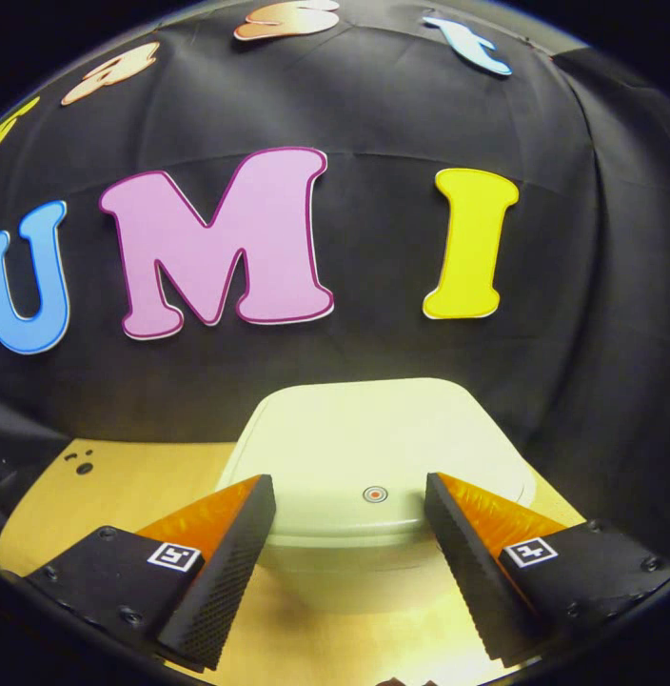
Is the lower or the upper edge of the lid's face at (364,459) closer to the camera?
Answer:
the lower edge
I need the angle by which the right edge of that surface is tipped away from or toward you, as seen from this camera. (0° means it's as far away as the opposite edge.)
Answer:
0°
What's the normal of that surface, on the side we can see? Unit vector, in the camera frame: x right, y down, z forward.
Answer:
[-0.05, -0.95, -0.31]
